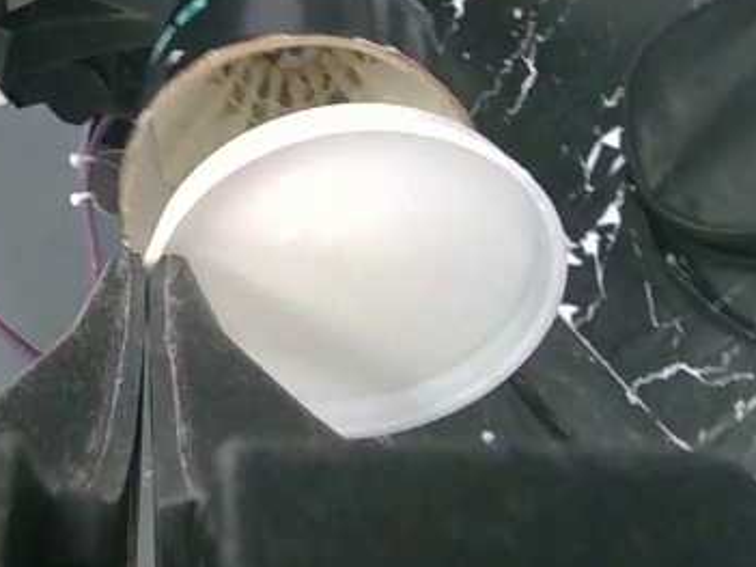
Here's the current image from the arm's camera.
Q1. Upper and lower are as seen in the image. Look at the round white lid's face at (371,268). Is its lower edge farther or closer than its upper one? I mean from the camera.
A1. Farther

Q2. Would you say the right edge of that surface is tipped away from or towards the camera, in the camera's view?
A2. Away from the camera

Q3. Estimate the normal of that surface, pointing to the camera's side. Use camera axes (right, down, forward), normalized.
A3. x=0.20, y=0.58, z=-0.79

